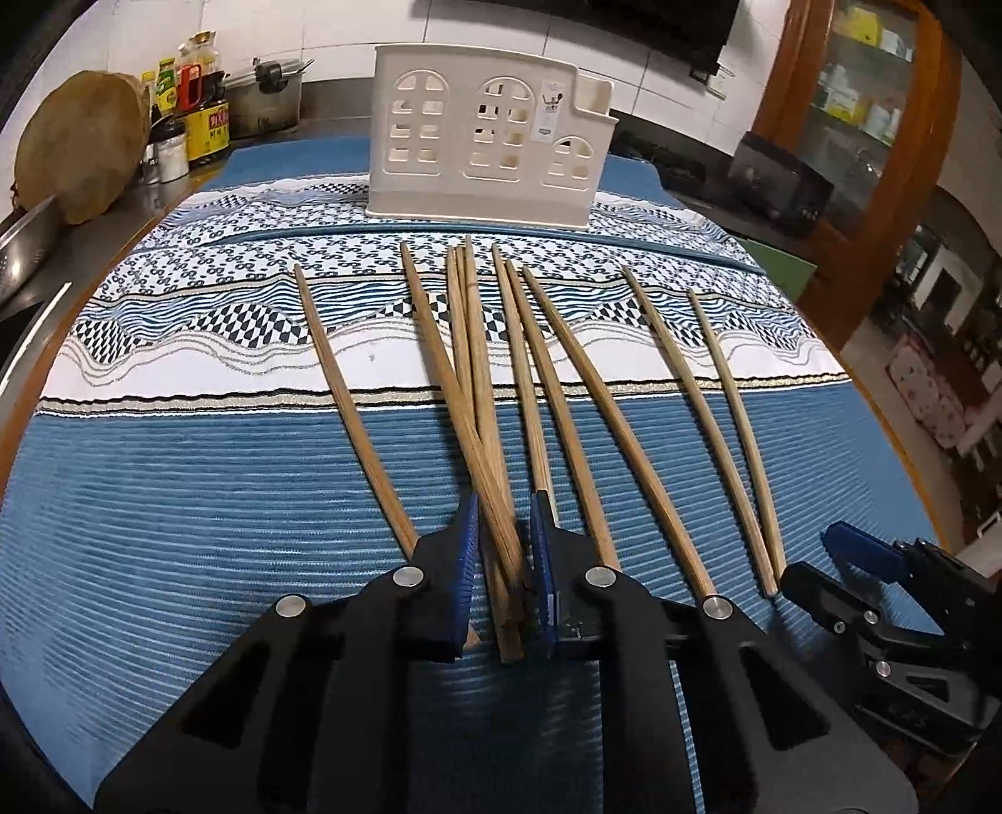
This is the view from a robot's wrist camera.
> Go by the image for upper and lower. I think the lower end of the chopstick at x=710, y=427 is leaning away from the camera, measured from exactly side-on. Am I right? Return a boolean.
false
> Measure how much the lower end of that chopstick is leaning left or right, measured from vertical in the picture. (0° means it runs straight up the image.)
24 degrees right
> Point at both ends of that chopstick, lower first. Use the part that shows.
x=772, y=596 and x=623, y=268
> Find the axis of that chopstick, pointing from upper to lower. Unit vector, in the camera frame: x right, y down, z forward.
[0.10, 0.78, -0.62]
